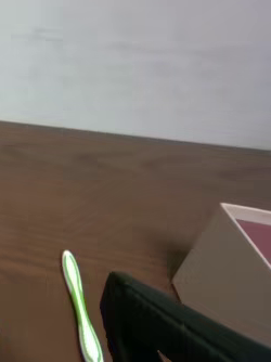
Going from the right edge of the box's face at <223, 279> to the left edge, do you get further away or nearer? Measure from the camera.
Further away.
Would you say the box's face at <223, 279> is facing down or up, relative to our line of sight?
Up.
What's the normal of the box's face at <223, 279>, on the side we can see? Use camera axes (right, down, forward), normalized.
(-0.93, -0.15, -0.34)
